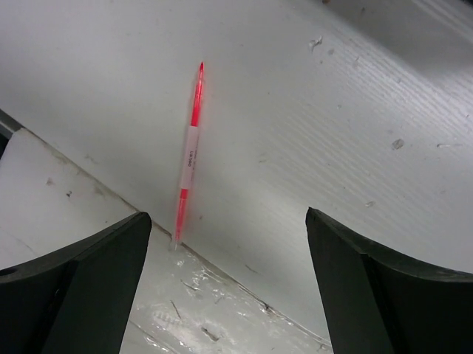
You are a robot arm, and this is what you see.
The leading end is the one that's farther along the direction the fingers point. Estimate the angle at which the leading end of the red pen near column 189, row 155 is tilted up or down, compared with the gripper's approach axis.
up by 52°
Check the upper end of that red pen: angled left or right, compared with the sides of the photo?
right
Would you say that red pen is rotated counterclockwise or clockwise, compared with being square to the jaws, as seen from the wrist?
clockwise
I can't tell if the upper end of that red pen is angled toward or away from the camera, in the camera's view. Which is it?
toward the camera
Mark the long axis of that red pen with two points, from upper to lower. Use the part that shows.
column 203, row 62 and column 176, row 246
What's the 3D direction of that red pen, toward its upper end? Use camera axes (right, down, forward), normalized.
x=0.17, y=-0.96, z=-0.21
